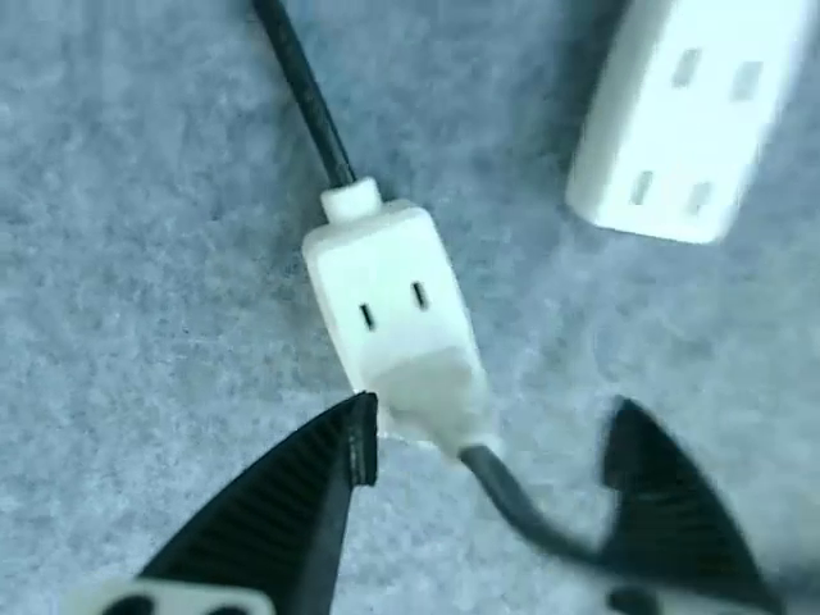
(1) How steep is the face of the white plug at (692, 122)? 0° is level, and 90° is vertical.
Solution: 1 degree
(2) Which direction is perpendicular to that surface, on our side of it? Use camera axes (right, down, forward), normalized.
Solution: (0.01, 0.39, -0.92)
